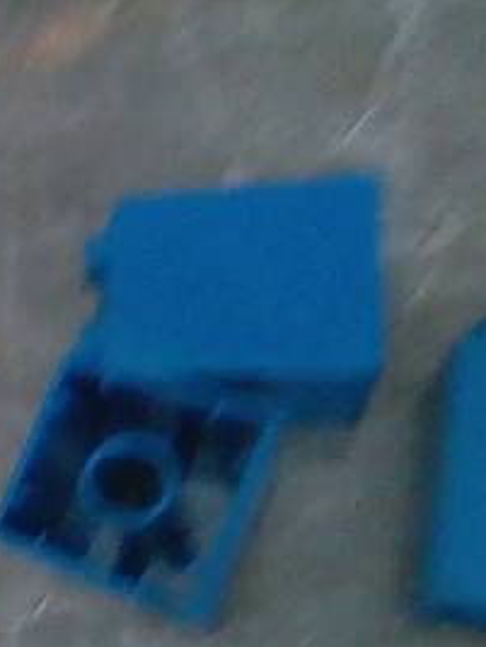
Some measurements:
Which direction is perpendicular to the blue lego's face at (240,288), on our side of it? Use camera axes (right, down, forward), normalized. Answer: x=-0.04, y=-0.33, z=-0.94
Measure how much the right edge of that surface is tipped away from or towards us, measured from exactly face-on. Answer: towards us by 3°
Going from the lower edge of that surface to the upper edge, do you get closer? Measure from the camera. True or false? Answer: false
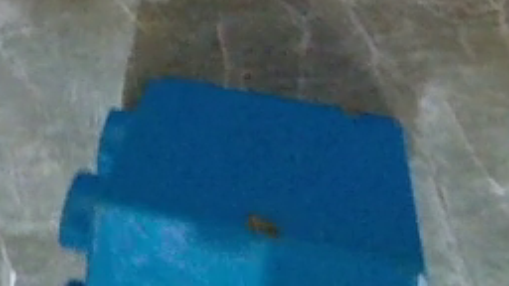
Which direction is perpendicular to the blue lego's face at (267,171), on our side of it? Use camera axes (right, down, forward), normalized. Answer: x=0.10, y=-0.66, z=-0.74
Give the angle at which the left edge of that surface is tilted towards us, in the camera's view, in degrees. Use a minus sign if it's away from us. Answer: 8
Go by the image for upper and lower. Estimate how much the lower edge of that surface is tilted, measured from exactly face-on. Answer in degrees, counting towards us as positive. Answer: 40
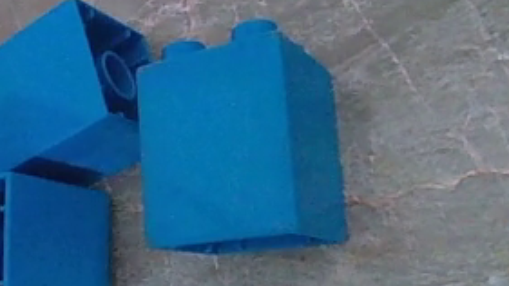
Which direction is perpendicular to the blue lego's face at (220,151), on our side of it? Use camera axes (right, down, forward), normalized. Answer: x=-0.37, y=-0.18, z=-0.91
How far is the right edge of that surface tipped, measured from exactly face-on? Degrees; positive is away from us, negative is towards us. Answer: -25
